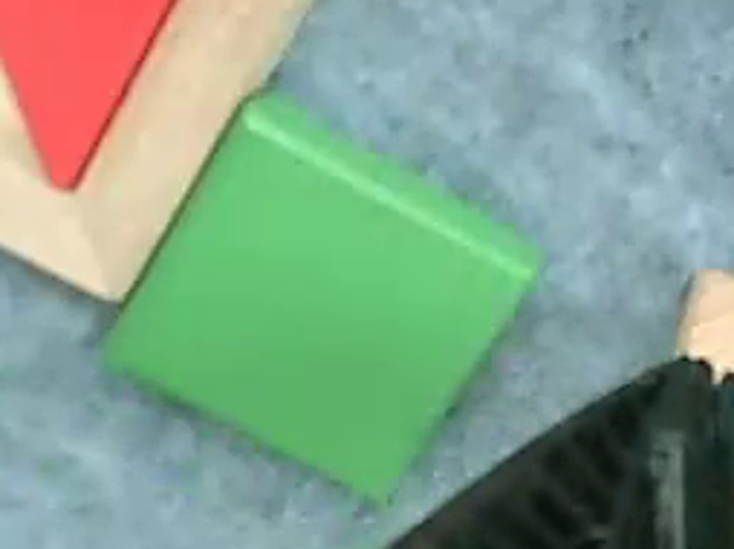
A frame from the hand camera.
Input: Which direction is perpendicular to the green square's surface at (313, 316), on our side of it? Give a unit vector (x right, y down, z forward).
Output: x=-0.27, y=0.39, z=-0.88
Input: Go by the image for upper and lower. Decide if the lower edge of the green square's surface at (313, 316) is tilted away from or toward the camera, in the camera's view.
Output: Away from the camera.
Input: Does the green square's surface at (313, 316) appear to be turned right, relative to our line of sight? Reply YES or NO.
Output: NO
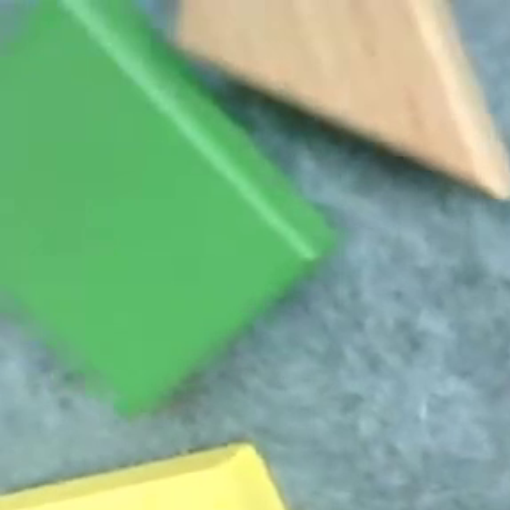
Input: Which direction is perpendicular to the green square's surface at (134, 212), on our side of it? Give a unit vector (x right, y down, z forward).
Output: x=-0.46, y=0.33, z=-0.83
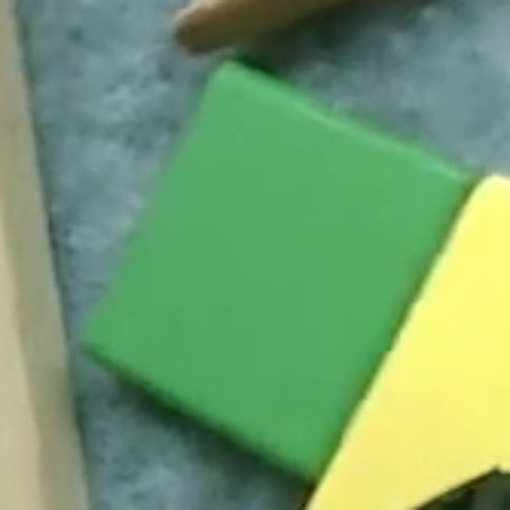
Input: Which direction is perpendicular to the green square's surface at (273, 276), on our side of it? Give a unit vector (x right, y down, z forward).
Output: x=-0.45, y=-0.21, z=-0.87
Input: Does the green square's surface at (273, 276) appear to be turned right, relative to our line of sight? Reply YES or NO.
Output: NO
